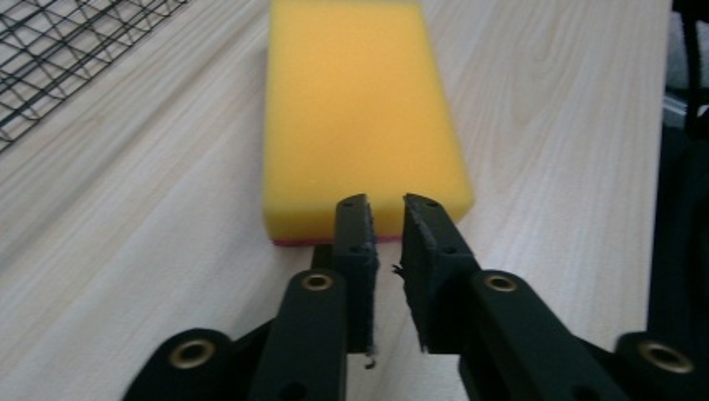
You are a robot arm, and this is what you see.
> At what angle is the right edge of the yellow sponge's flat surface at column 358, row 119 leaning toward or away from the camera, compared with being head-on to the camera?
7° away
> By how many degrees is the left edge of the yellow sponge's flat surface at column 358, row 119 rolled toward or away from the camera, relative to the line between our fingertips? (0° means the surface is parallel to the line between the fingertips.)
5° toward
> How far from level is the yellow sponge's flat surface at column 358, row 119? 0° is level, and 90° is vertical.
1°
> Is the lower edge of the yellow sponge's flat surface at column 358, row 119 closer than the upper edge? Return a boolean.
true
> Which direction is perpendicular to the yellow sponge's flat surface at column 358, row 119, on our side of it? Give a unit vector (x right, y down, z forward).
[0.09, -0.44, -0.89]
